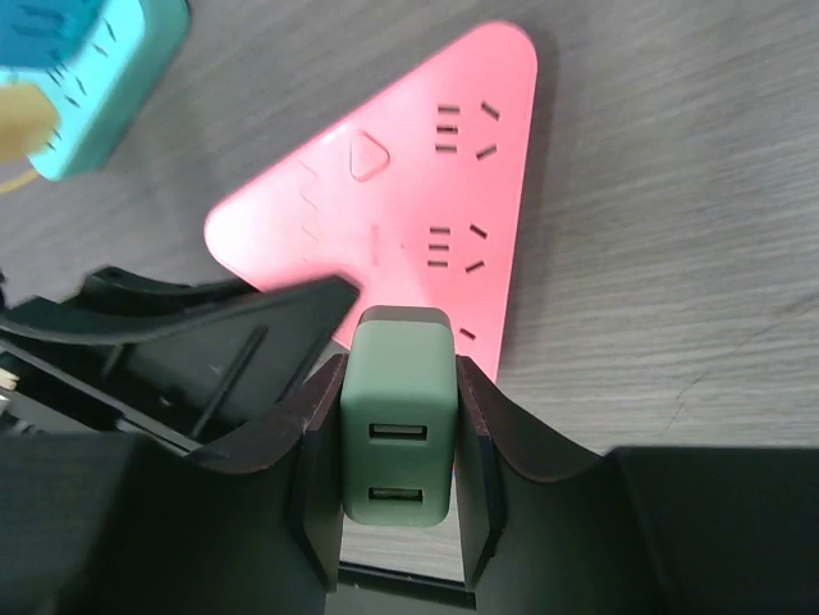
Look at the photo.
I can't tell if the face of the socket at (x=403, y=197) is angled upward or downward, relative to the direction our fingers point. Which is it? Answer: upward
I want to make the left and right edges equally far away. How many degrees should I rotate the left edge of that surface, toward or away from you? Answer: turn it away from me by 1 degree
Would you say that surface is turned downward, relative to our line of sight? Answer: yes
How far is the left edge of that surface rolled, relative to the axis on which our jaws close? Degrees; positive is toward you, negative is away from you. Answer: 2
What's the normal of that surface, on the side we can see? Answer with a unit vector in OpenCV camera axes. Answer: x=0.02, y=0.38, z=-0.92
